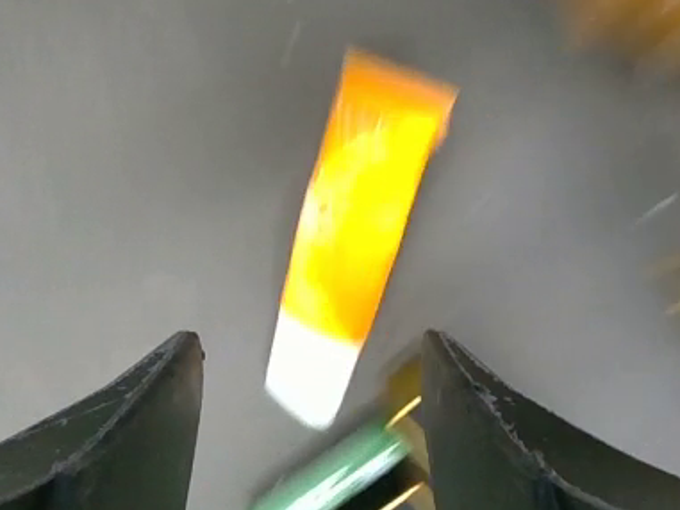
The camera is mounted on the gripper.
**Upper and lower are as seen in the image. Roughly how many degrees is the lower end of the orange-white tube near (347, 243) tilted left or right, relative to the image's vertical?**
17 deg left

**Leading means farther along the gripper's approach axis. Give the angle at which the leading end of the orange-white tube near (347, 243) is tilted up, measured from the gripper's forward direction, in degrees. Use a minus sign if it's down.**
62

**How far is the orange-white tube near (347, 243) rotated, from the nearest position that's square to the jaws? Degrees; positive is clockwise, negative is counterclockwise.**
17

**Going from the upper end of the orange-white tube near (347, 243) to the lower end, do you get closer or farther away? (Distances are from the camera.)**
Farther away

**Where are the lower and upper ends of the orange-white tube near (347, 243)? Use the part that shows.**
(293, 421) and (402, 64)

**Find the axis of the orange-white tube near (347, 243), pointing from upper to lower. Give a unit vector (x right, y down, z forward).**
[-0.27, 0.89, 0.36]

